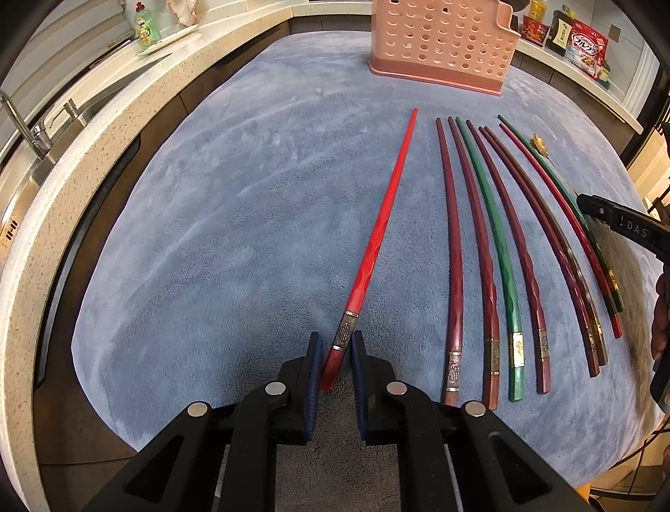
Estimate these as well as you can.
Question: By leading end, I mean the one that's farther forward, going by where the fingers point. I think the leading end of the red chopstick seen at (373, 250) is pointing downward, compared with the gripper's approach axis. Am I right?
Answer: no

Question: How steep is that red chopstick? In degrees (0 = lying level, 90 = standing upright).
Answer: 0°

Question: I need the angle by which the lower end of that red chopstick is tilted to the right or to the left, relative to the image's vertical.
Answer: 18° to the left

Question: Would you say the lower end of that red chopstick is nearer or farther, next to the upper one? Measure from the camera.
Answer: nearer

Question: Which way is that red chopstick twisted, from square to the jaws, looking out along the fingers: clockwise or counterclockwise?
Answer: clockwise

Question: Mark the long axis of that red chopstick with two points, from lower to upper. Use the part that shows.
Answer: (323, 390) and (415, 108)

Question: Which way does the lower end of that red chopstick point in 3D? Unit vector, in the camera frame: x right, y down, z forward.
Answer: (-0.34, 0.84, -0.42)

